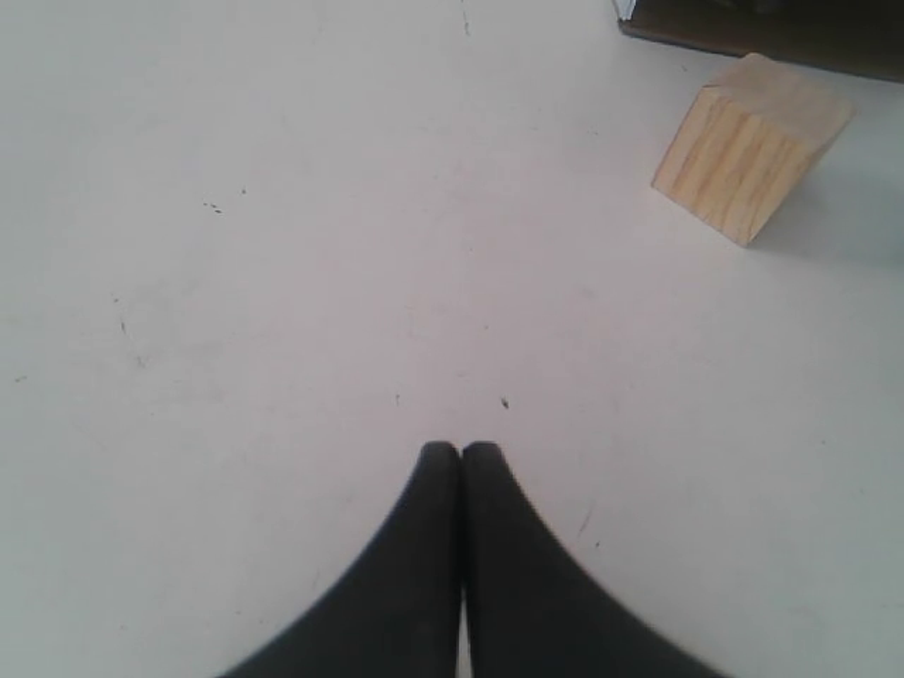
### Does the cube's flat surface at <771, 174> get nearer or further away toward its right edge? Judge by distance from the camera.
nearer

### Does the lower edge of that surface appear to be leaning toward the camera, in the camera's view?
no

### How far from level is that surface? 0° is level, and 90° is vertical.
78 deg

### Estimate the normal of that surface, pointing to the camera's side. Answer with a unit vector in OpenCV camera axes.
x=-0.58, y=0.37, z=-0.72

